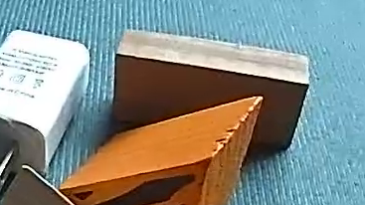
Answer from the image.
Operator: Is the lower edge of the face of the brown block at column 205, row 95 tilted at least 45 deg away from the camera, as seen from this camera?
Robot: No.
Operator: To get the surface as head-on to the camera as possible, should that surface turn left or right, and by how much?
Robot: Turn it 4 deg right.
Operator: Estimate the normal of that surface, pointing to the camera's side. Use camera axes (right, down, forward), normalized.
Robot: (-0.09, 0.60, -0.80)
